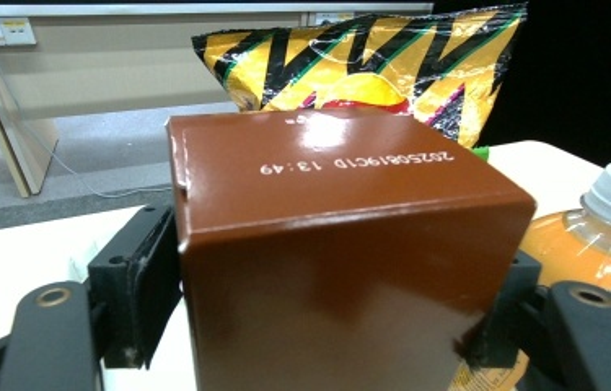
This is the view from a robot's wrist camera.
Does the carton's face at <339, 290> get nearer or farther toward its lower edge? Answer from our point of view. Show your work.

Normal (right, down, forward): (0.29, 0.51, -0.81)
Result: farther

